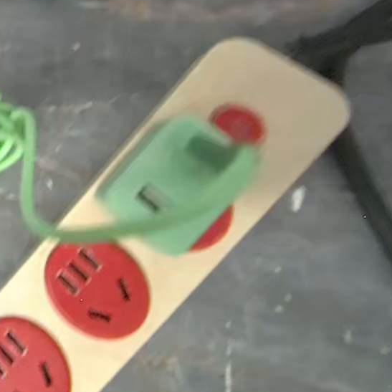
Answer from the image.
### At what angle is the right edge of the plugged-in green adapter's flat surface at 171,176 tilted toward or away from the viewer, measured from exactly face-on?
Away from the viewer by 5°

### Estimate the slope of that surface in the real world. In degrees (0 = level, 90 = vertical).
5°

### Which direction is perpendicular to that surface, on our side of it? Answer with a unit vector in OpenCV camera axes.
[0.12, 0.01, -0.99]

